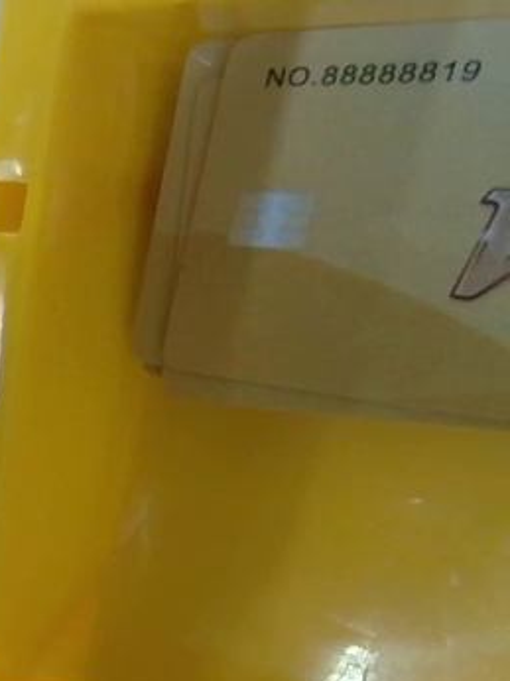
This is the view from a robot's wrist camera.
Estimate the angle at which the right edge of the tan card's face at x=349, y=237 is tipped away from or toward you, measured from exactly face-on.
Toward by 3 degrees
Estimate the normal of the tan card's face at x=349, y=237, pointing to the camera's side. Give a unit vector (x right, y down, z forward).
(-0.11, 0.14, -0.98)
